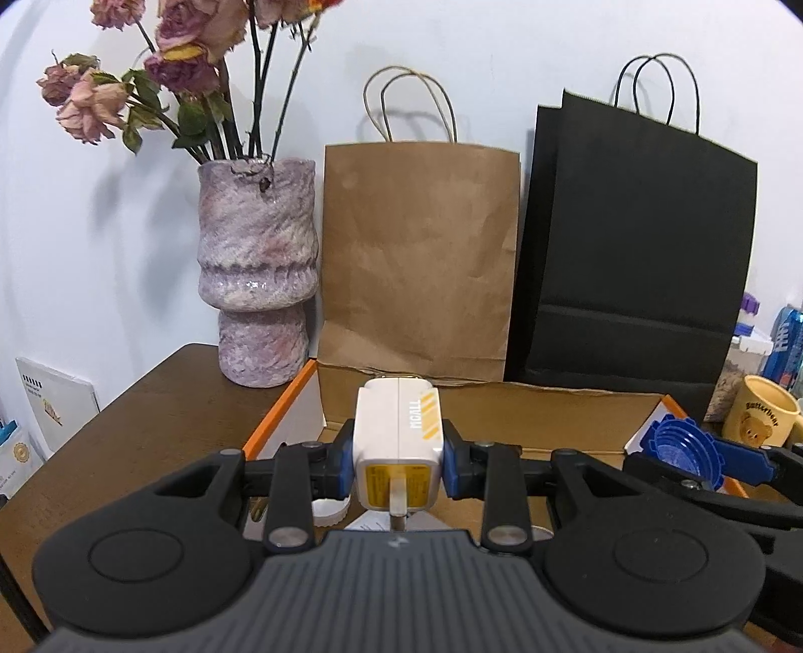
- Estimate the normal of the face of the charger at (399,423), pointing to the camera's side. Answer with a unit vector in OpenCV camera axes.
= x=-0.03, y=-0.86, z=-0.51
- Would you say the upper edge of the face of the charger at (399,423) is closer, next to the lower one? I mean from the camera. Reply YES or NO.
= NO
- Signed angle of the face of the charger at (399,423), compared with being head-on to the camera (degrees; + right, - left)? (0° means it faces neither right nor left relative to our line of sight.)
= -3
